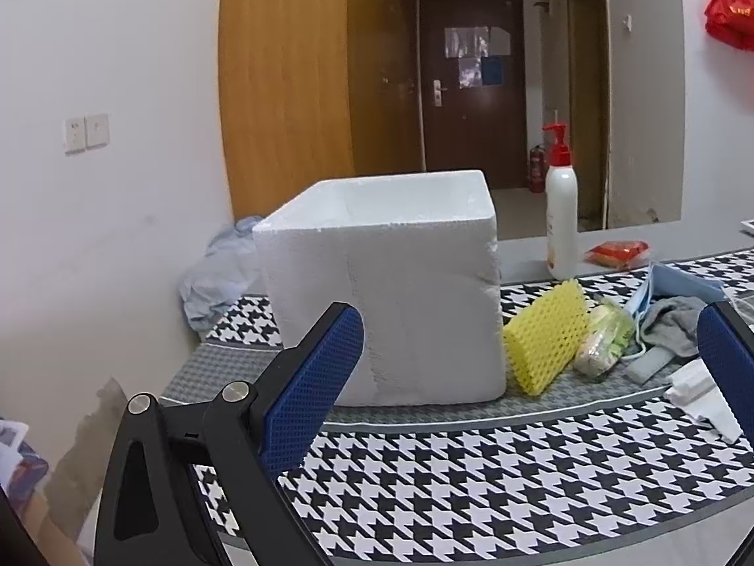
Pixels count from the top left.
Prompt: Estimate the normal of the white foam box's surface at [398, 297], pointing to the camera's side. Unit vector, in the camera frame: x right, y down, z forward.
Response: [-0.16, 0.43, -0.89]

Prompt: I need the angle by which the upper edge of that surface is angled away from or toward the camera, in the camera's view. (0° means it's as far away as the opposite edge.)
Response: 28° toward the camera

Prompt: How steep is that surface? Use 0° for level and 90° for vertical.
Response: 89°

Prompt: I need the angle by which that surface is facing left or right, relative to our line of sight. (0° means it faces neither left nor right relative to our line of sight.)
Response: 7° left

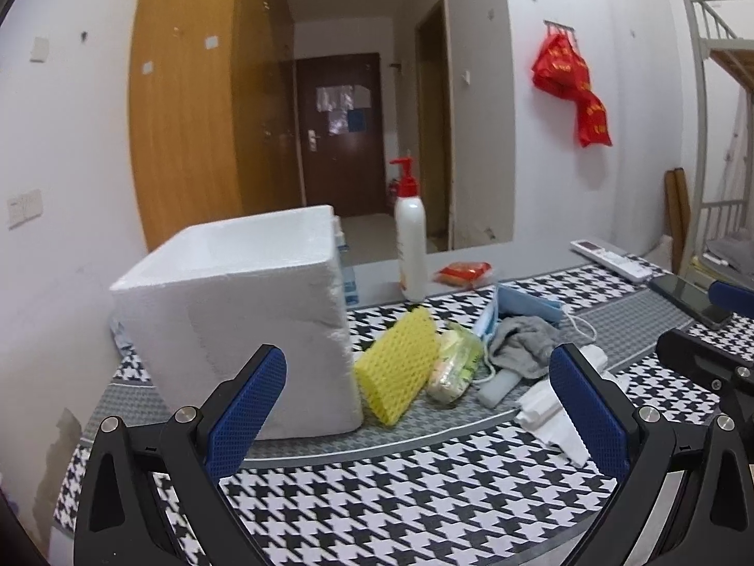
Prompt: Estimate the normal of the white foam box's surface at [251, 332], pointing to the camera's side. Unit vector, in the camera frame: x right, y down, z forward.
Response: [0.17, 0.41, -0.90]

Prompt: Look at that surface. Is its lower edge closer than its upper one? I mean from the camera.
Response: Nope

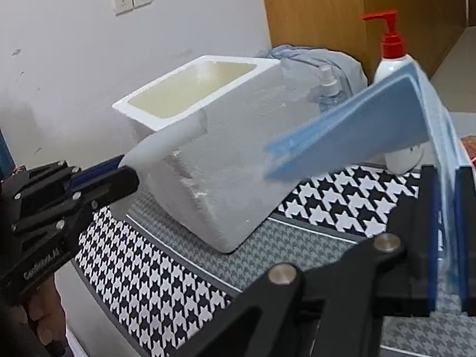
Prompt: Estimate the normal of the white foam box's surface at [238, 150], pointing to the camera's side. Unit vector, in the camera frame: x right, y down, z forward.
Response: [0.63, 0.24, -0.74]

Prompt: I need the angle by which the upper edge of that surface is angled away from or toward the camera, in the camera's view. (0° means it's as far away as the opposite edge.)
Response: 14° toward the camera

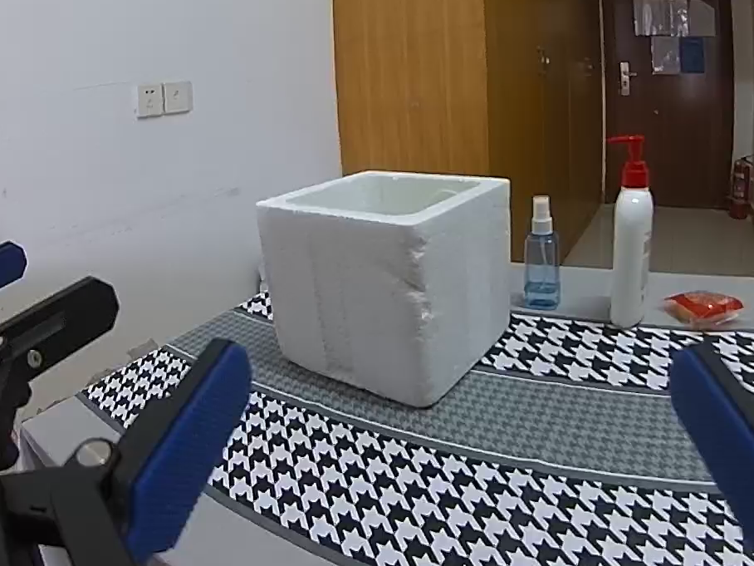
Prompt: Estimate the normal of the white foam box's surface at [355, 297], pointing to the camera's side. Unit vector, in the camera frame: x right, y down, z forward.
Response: [-0.58, 0.35, -0.73]

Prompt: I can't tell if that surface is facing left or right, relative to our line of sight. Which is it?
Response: Left

